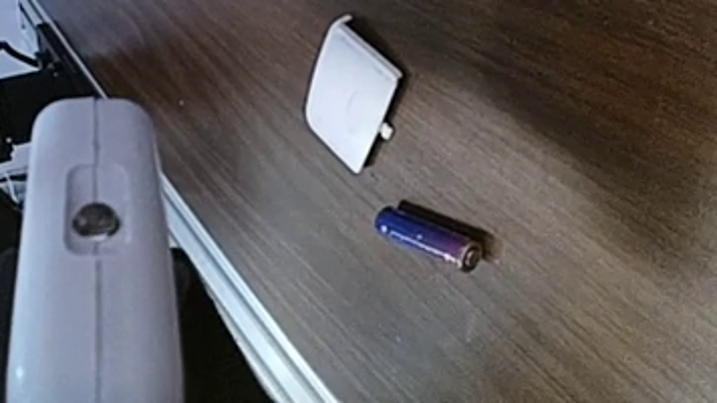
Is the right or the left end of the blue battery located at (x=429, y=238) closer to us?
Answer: the right end
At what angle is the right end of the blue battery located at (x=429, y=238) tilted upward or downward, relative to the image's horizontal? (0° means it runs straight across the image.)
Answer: 22 degrees downward
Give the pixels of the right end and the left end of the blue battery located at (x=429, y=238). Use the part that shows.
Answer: (x=481, y=258) and (x=377, y=217)
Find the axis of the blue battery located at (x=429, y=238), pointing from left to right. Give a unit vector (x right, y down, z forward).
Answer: x=0.65, y=0.28, z=-0.71
